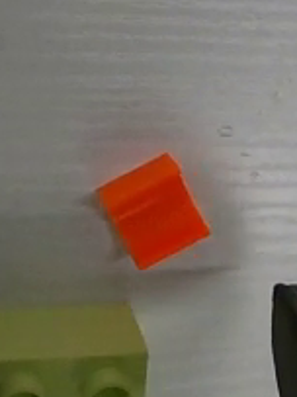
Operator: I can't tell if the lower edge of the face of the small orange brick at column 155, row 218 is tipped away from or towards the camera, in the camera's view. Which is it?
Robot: Away from the camera
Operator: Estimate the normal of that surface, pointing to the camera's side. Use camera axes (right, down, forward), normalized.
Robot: [0.08, 0.21, -0.97]
